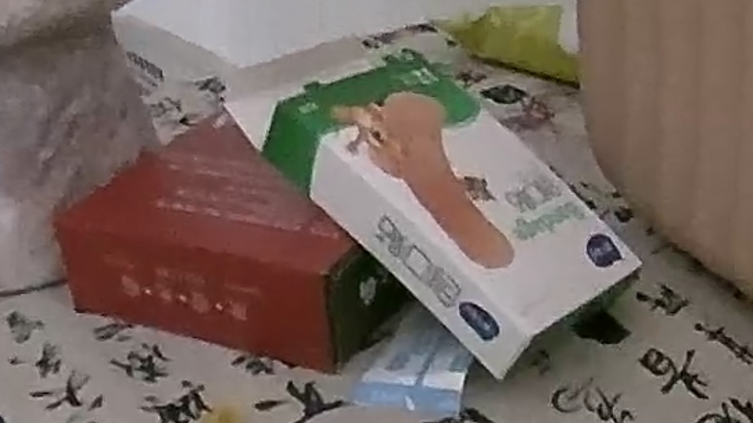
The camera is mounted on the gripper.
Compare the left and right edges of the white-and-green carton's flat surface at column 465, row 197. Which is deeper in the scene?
right
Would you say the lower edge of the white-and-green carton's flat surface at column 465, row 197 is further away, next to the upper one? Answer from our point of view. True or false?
false
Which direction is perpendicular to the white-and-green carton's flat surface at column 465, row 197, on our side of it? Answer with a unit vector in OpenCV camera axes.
x=0.36, y=-0.69, z=-0.62
